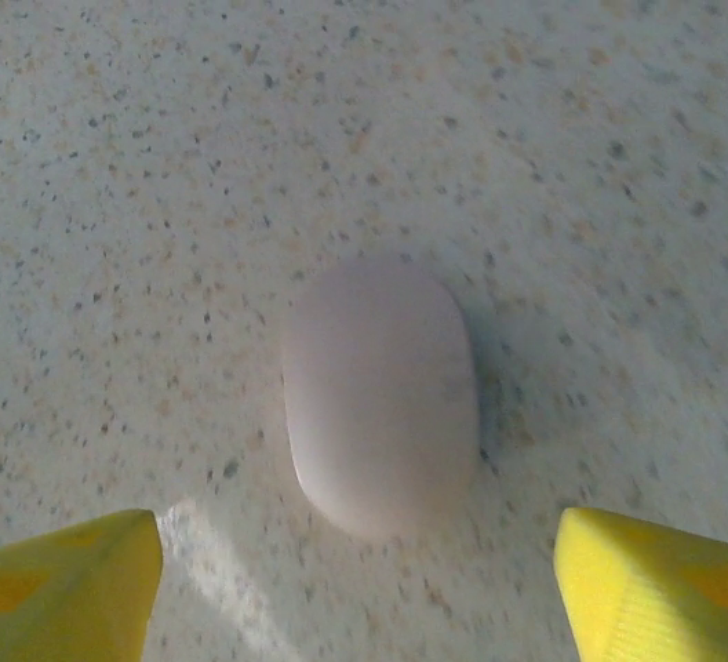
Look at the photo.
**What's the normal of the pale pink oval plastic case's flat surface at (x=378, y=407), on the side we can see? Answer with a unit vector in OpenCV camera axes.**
[-0.20, -0.04, -0.98]

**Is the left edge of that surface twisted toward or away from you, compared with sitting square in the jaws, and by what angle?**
13 degrees away.

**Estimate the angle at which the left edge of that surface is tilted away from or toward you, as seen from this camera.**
10 degrees away.

